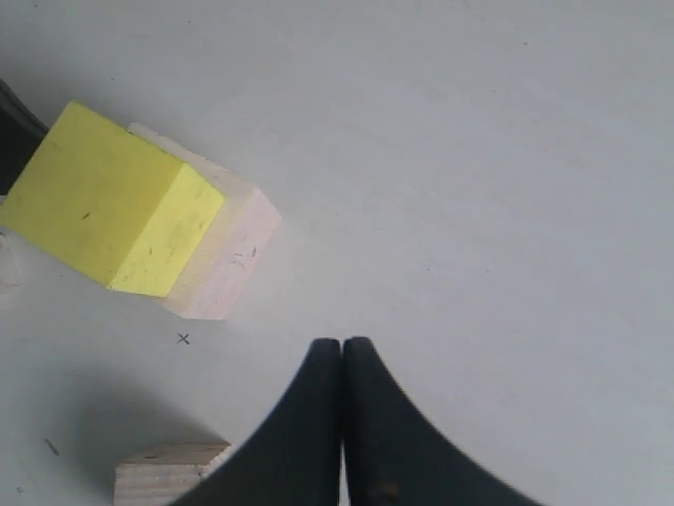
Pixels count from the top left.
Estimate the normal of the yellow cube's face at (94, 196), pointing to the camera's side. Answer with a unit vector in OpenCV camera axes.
[-0.10, -0.13, -0.99]
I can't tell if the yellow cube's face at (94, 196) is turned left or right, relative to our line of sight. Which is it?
Left
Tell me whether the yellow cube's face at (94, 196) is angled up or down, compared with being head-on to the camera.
Up
